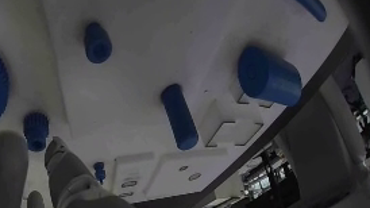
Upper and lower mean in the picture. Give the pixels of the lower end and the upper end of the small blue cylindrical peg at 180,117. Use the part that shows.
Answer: 190,148 and 168,87
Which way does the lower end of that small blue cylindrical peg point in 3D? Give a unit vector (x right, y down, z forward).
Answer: [0.37, 0.78, -0.51]
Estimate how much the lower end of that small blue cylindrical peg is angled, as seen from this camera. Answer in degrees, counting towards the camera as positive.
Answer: 29
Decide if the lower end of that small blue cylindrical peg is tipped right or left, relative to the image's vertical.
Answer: right
